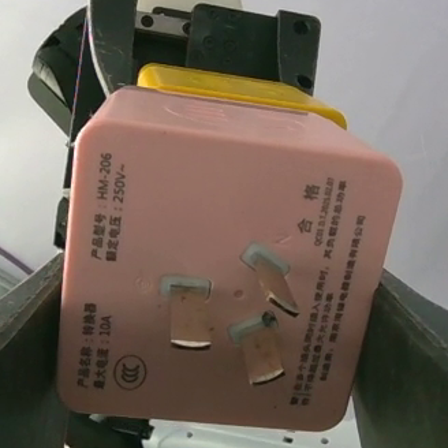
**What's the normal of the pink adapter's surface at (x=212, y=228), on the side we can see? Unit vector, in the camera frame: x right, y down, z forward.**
(0.08, 0.31, -0.95)

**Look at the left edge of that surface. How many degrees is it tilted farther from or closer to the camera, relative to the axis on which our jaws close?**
Closer to the camera by 4 deg.

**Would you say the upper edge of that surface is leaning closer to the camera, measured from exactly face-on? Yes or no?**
Yes.

